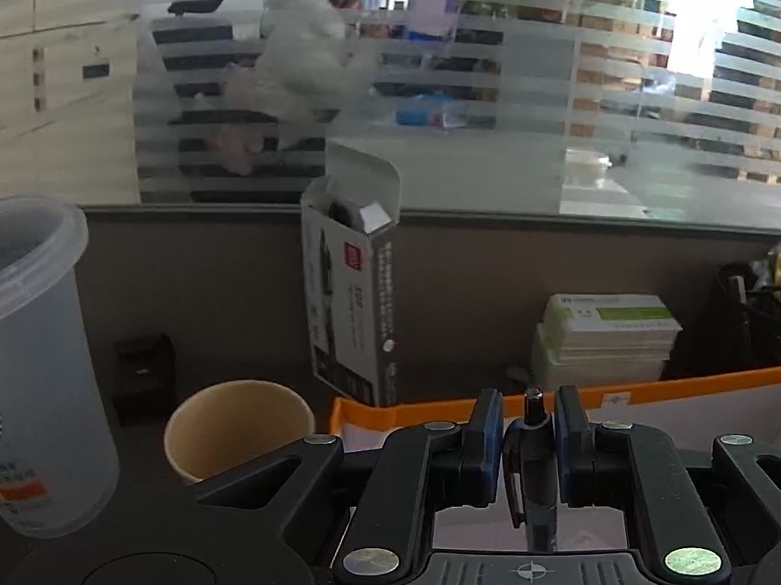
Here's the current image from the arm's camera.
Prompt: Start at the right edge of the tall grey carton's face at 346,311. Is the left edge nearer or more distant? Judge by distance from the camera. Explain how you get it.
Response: Normal (right, down, forward): [-0.72, 0.36, -0.59]
Result: More distant

